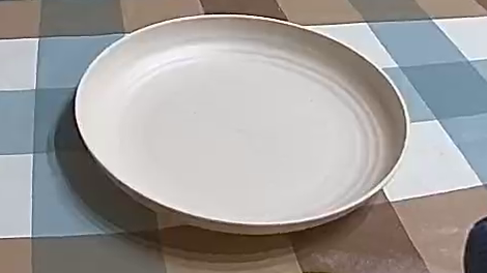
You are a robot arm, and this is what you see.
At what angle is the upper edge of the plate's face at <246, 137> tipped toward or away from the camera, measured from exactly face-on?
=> 49° away from the camera
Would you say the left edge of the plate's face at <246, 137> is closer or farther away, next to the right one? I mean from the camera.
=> Closer
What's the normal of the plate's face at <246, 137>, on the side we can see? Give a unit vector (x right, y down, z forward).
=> x=0.12, y=-0.75, z=-0.66
